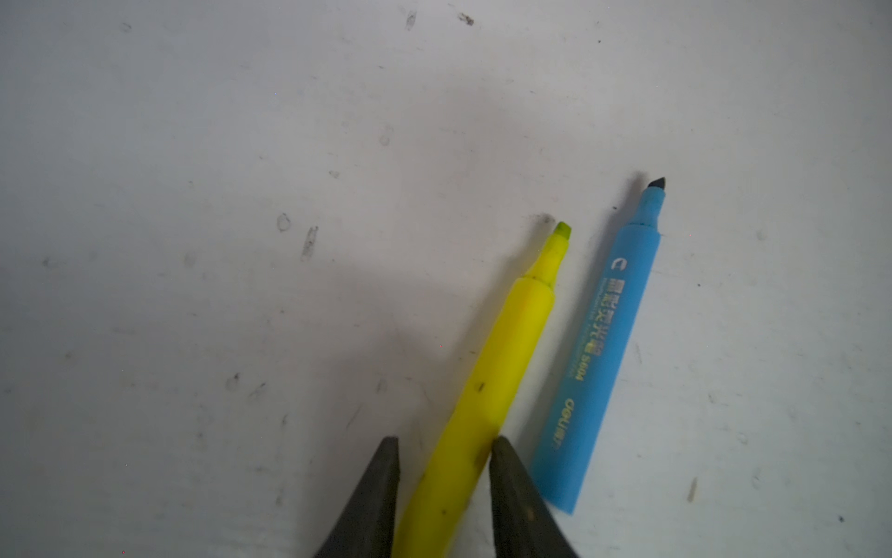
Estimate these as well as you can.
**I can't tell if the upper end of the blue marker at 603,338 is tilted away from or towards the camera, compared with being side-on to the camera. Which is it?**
Away

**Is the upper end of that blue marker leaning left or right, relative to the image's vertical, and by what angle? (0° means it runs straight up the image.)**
Right by 19°

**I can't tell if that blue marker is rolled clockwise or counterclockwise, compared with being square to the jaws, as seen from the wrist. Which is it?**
Clockwise

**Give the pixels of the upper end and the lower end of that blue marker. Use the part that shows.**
659,177 and 547,500

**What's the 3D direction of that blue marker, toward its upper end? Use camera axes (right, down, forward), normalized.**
(0.45, -0.86, 0.22)

